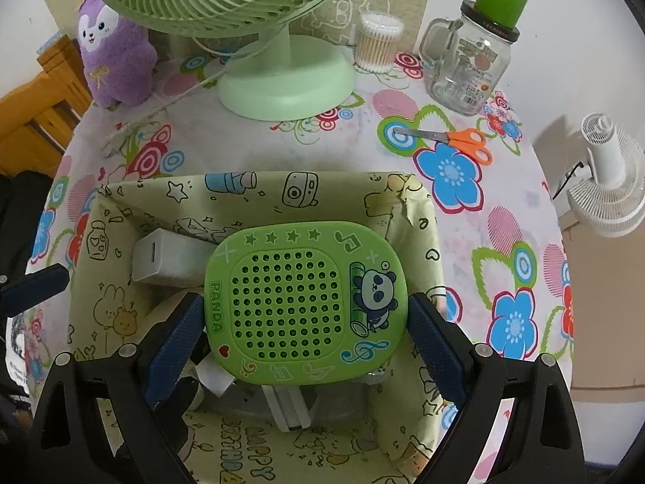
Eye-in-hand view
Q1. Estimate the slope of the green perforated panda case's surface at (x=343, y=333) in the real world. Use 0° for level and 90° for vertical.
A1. 5°

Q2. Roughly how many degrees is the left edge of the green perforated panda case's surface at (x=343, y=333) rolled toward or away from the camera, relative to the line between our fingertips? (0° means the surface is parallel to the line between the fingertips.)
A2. 1° away from the camera

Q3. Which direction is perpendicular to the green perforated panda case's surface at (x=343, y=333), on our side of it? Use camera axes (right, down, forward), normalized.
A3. (0.04, -0.22, -0.98)

